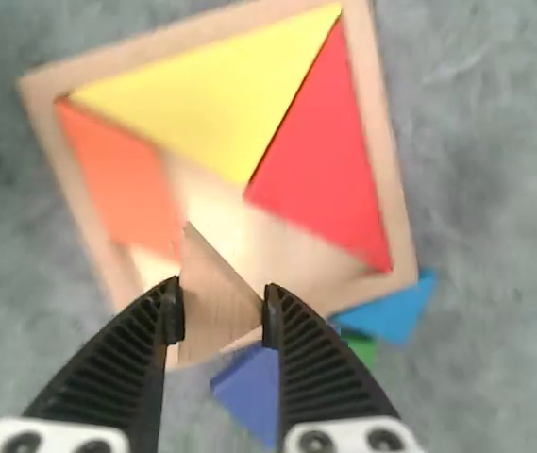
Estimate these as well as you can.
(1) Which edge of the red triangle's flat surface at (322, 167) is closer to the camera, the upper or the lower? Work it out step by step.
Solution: Normal (right, down, forward): x=0.17, y=0.28, z=-0.94
Result: the upper edge
